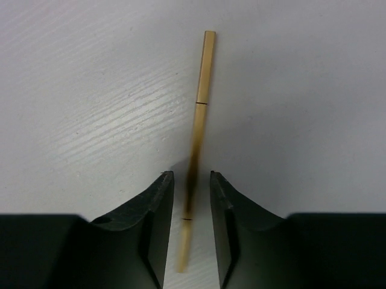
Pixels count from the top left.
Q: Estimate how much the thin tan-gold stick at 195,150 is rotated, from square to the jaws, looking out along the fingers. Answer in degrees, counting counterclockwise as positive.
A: -9
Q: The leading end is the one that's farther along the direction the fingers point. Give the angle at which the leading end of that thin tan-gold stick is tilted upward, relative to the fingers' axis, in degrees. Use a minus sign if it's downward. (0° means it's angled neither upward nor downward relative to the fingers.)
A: 53
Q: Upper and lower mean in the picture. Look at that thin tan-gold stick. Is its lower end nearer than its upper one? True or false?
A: False
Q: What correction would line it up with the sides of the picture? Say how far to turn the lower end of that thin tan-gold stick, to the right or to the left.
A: Turn it right by 7 degrees
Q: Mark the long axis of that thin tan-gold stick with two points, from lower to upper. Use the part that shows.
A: 180,272 and 210,31
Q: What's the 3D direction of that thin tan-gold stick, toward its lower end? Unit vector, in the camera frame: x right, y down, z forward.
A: x=-0.12, y=0.97, z=0.20
